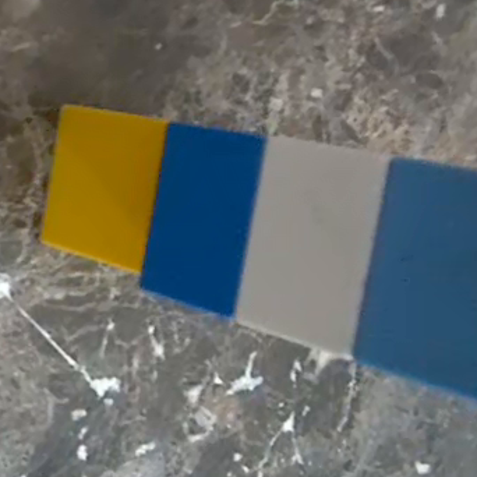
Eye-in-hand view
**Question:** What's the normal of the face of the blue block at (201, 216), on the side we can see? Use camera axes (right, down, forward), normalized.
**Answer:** (-0.51, -0.07, -0.86)

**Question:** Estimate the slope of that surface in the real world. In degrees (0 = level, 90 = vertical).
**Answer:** 90°

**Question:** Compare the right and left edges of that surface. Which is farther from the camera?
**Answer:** the left edge

